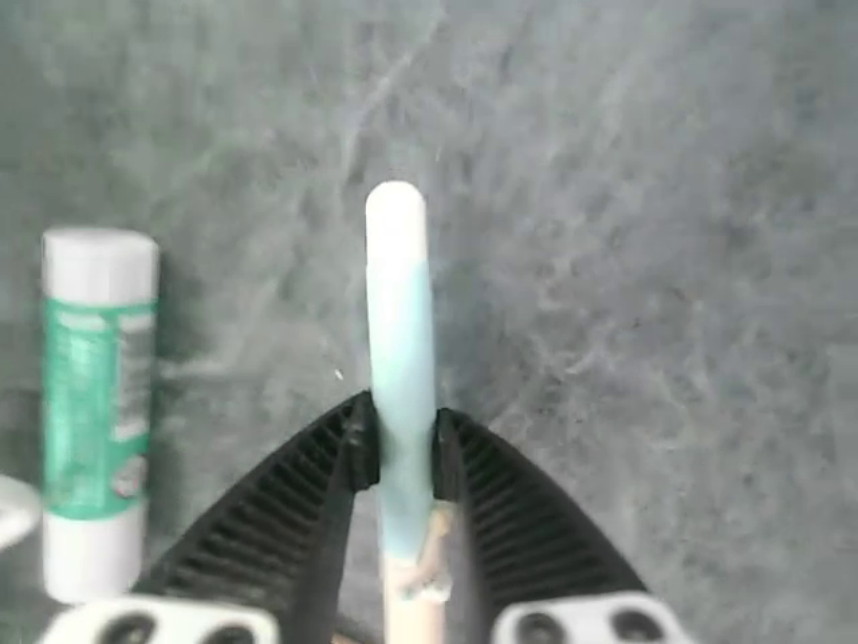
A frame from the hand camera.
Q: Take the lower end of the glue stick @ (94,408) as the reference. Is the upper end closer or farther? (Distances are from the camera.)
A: closer
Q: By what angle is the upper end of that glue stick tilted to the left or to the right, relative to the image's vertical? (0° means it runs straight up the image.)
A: 1° right
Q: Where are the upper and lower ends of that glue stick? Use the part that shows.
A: (100,227) and (90,601)
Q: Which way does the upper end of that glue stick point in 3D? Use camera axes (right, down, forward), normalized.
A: [0.14, -0.97, -0.21]
